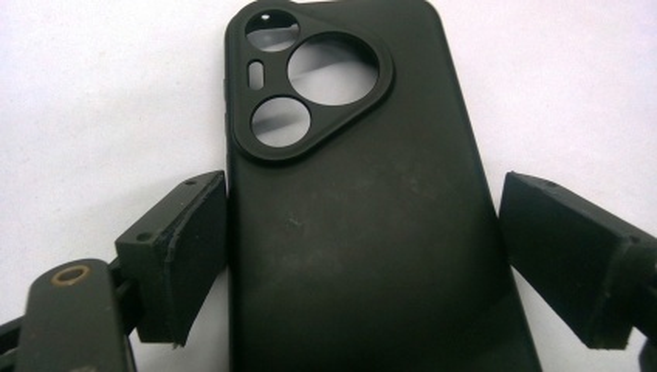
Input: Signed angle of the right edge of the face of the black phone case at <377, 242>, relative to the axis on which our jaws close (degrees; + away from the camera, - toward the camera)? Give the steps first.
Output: Normal (right, down, forward): [0.01, -0.30, -0.95]
Line between the fingertips: [1.00, 0.00, 0.00]
Result: 1
